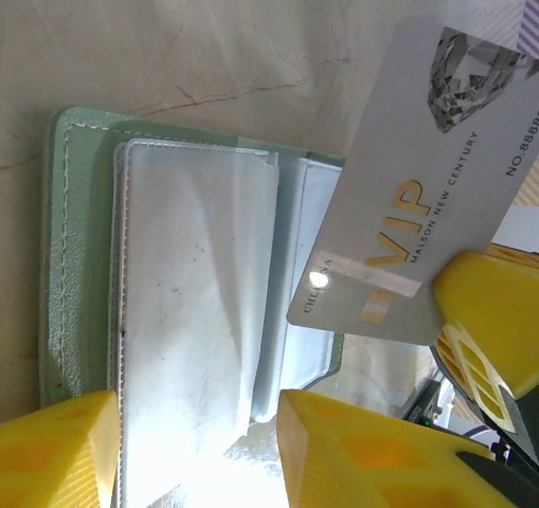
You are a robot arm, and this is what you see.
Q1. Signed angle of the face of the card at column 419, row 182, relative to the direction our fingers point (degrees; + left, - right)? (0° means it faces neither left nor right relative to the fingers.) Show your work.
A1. Normal (right, down, forward): [0.24, 0.41, -0.88]
Fingers: [-0.16, -0.44, 0.89]
Result: -5

